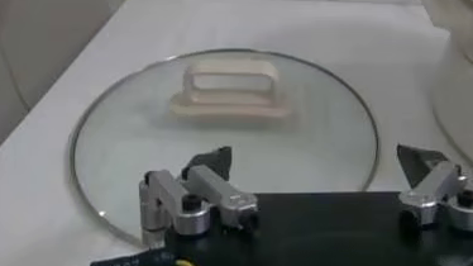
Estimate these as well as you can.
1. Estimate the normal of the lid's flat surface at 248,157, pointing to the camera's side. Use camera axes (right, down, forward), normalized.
x=-0.02, y=-0.75, z=-0.66
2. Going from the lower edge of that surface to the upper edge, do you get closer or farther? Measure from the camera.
farther
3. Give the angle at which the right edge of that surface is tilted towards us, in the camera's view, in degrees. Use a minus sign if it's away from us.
0
